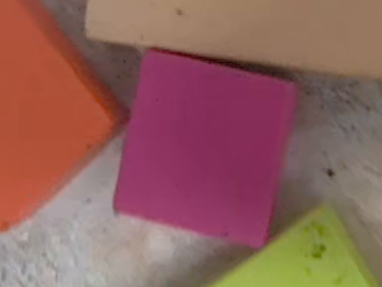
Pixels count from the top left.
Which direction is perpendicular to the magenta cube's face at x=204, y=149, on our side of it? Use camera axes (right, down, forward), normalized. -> x=-0.20, y=0.11, z=-0.97
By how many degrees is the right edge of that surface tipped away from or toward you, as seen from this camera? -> 11° toward.
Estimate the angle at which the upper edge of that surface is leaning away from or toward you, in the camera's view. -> 7° toward.
